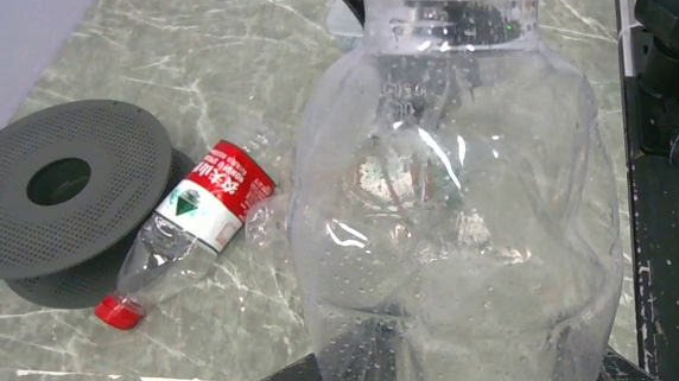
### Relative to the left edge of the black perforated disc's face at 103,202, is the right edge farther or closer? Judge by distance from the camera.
closer

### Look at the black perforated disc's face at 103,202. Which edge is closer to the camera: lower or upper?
the lower edge

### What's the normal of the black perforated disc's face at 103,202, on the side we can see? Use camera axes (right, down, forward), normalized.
x=-0.27, y=-0.57, z=-0.77

